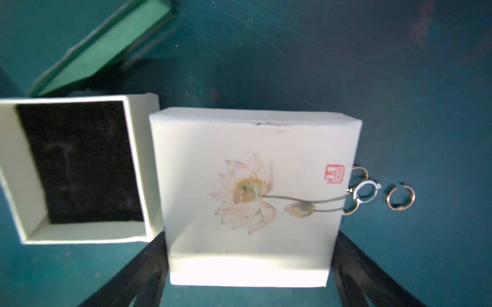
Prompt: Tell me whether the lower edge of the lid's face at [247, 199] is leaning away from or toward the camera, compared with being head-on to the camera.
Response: Away

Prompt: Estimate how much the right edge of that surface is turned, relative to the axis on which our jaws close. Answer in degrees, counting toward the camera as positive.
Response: -1

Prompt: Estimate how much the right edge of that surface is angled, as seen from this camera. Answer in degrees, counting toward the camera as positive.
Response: -2

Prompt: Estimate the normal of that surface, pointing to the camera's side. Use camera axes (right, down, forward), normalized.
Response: (0.02, 0.29, -0.96)

